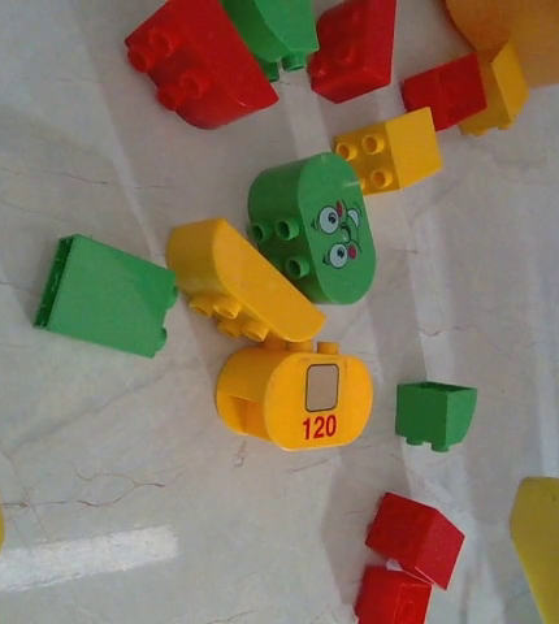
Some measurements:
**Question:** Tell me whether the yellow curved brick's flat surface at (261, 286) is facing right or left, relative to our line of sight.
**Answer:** Right

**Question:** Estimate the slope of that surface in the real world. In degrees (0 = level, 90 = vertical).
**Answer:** 1°

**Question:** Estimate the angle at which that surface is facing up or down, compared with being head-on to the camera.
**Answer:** 0°

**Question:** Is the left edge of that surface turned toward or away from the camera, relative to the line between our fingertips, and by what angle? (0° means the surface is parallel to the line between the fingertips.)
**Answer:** 38° toward the camera

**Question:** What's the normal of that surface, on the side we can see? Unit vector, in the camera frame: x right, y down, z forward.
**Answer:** (0.66, 0.04, -0.75)

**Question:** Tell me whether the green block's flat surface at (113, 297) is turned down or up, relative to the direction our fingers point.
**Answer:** Up

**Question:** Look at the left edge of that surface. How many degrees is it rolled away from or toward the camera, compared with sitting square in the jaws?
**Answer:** 38° toward the camera

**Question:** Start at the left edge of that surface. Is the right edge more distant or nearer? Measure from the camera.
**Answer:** More distant

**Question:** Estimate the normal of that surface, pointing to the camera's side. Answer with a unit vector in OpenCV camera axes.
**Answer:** (0.66, 0.03, -0.75)

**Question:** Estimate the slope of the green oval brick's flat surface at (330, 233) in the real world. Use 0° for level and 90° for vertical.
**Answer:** 1°

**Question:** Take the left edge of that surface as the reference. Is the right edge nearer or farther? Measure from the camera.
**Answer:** Farther

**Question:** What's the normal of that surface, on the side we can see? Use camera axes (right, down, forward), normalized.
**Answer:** (0.66, 0.03, -0.75)

